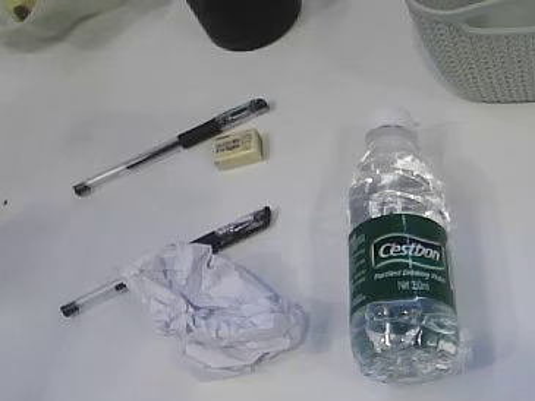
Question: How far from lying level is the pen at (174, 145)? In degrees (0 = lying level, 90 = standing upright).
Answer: 2°

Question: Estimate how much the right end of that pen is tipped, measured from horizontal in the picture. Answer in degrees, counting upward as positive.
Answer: 24

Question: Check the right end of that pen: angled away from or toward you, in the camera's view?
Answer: toward

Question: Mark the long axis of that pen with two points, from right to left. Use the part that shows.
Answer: (267, 102) and (74, 190)

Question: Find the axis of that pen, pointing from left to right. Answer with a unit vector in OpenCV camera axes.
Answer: (0.88, -0.43, -0.21)

